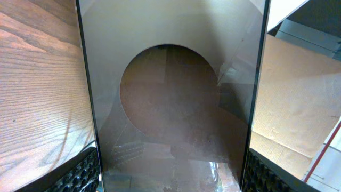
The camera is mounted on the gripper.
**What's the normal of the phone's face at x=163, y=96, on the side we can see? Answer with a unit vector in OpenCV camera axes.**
[-0.05, 0.27, -0.96]

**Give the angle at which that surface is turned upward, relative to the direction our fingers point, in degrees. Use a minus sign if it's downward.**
10

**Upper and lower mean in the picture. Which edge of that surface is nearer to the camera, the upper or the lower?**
The upper edge

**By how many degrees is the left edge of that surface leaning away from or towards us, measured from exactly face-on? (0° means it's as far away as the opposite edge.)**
Away from us by 5 degrees

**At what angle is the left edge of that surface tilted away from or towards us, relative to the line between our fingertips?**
Away from us by 2 degrees

